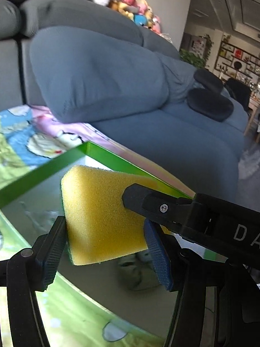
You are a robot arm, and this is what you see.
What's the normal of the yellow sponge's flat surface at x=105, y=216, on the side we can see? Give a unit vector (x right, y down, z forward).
[0.63, -0.22, -0.74]
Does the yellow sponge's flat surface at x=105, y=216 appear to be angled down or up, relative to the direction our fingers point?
Up
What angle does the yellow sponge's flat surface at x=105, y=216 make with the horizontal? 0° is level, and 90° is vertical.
40 deg
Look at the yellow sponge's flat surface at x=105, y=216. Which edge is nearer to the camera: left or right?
The left edge
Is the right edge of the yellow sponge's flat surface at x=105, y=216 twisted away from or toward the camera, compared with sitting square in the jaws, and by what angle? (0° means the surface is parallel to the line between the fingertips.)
Away from the camera by 31 deg
